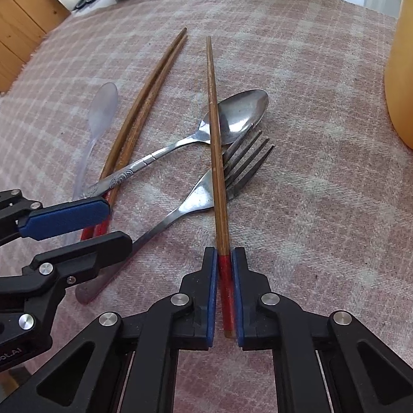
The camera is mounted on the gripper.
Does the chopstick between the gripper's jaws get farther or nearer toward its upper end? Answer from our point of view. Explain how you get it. Ends: upper x=208, y=36; lower x=230, y=337
Axis, lower to upper (right, down, forward): [-0.05, -0.97, 0.25]
Result: farther
